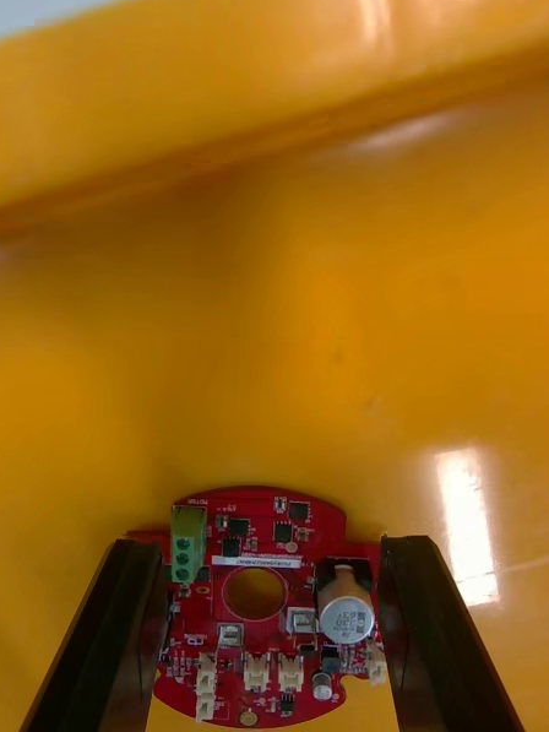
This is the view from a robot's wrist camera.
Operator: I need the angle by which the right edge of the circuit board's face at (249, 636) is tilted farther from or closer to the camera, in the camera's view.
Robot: 3 degrees closer to the camera.
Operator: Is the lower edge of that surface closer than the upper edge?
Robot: No.
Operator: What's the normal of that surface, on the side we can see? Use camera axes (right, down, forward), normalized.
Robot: x=0.00, y=0.26, z=-0.97
